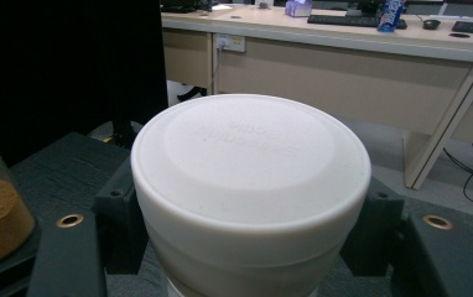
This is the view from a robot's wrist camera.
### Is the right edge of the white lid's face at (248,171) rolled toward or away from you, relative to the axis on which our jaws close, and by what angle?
toward by 1°

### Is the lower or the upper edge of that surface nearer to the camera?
lower

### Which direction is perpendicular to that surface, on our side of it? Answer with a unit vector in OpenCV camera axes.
[0.06, -0.78, -0.62]

